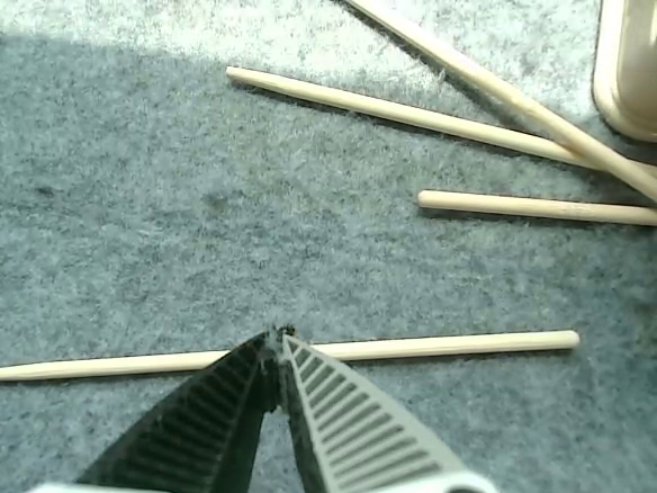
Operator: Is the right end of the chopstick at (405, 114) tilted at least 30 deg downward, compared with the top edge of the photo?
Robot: no
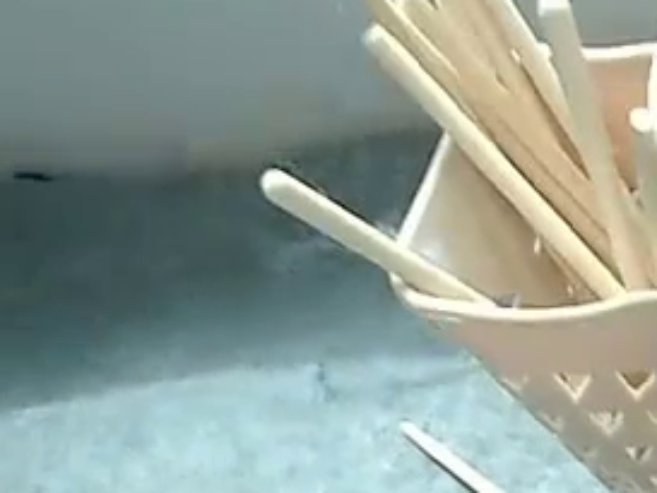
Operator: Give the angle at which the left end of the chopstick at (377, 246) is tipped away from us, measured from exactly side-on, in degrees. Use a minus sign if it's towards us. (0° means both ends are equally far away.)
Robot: -20
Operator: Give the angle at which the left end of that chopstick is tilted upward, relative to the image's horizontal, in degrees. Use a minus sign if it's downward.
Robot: 30
